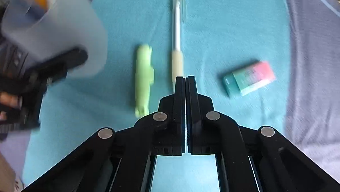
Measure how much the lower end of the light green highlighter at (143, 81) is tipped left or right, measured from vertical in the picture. Left by 2 degrees.
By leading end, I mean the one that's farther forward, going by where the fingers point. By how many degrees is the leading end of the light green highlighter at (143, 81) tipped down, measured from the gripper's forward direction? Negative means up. -45
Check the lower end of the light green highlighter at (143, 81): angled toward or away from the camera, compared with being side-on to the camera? Toward.
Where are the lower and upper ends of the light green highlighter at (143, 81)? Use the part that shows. (142, 118) and (145, 43)
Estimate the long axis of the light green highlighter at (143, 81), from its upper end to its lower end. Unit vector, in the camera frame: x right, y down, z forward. [0.02, 0.98, -0.18]
